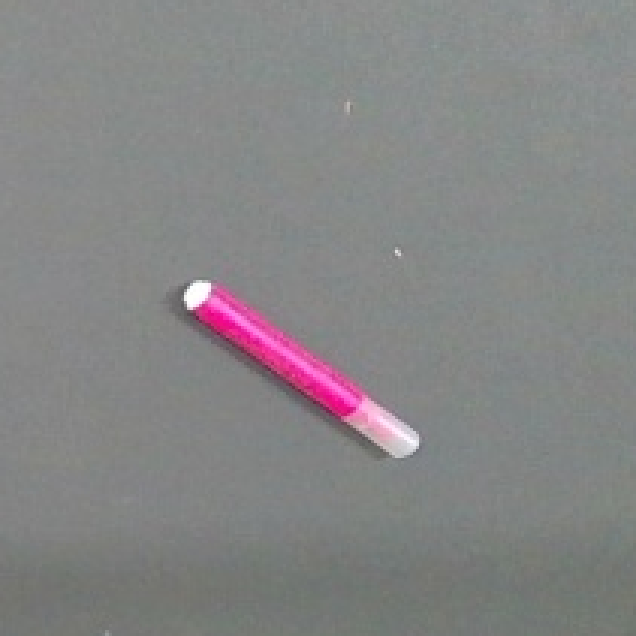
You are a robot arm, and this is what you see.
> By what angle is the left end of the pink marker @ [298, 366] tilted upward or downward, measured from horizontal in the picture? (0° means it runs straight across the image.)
Up by 37°
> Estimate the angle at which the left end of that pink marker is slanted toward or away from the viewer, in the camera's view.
Toward by 21°
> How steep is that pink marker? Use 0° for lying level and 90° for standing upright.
1°
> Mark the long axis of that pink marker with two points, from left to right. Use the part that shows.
[190, 285] and [413, 451]
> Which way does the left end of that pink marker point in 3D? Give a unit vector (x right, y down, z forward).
[-0.72, -0.60, -0.35]
